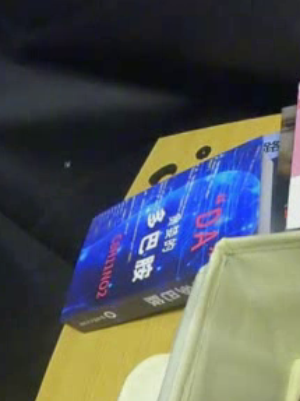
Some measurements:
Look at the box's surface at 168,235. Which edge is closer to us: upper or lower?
The lower edge
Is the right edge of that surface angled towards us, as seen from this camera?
Yes
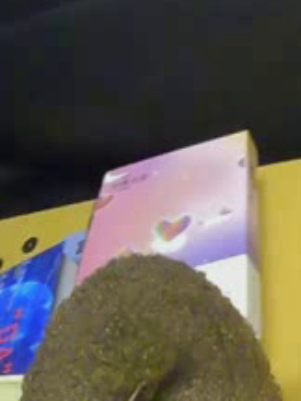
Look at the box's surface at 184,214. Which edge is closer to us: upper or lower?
The lower edge
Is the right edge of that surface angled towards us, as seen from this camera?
Yes
